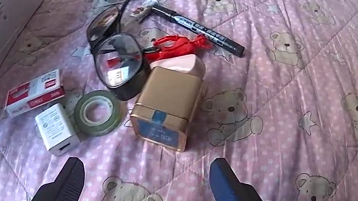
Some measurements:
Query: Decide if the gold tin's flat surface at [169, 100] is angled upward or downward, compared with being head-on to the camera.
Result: up
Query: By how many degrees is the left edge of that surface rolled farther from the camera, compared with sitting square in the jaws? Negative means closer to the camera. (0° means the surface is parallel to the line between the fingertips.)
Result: 6
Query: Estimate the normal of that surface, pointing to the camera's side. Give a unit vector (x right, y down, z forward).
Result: x=0.01, y=-0.51, z=-0.86
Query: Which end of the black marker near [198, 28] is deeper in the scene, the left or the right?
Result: left
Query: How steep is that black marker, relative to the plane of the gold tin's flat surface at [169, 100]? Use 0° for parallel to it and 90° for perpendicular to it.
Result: 0 degrees
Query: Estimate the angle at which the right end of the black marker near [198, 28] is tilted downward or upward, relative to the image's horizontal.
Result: 27 degrees down
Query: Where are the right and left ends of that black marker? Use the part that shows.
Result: [243, 53] and [151, 6]
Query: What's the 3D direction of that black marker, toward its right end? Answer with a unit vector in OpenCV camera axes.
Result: x=0.78, y=0.54, z=-0.31
